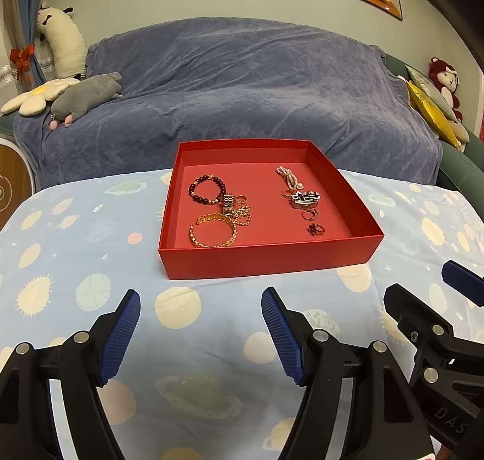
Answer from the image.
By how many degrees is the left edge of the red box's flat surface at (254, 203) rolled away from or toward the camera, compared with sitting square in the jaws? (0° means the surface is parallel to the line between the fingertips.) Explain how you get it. Normal (right, down, forward): [0.05, -0.69, -0.72]
Line between the fingertips: [0.98, 0.01, 0.19]
Result: away from the camera by 5 deg
